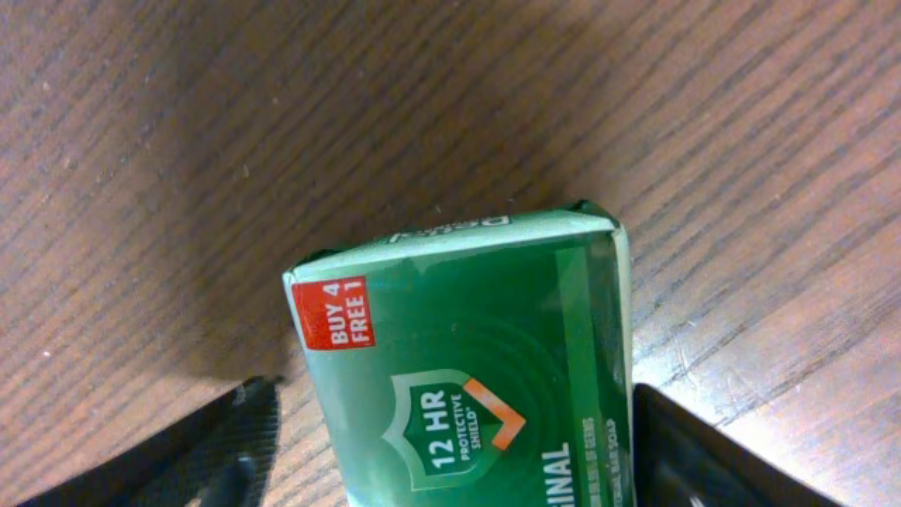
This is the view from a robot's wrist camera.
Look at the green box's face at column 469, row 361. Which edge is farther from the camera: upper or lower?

Lower.

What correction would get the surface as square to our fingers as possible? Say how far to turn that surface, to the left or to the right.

Turn it 3 deg right.

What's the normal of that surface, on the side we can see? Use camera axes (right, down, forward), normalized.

(-0.05, 0.22, -0.97)

